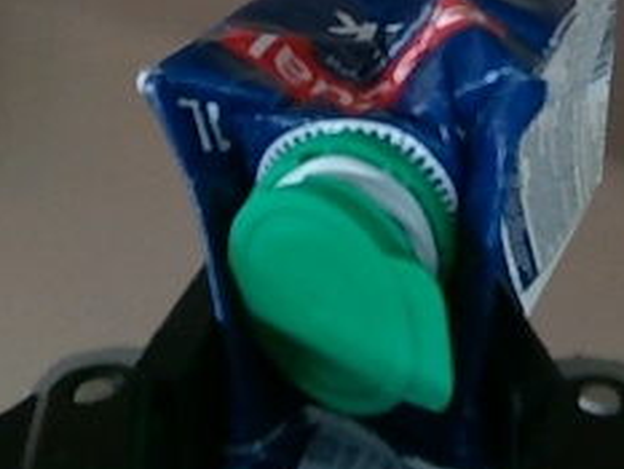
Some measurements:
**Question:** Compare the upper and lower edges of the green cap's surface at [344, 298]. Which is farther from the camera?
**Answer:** the lower edge

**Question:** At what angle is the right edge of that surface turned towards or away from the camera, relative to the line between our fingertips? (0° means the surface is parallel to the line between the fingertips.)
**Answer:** 21 degrees towards the camera

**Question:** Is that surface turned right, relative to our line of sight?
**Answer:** no

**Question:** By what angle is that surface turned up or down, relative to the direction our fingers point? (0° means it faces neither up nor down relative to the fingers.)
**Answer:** 16 degrees down

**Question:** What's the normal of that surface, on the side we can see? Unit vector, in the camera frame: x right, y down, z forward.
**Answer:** x=-0.43, y=0.58, z=-0.69

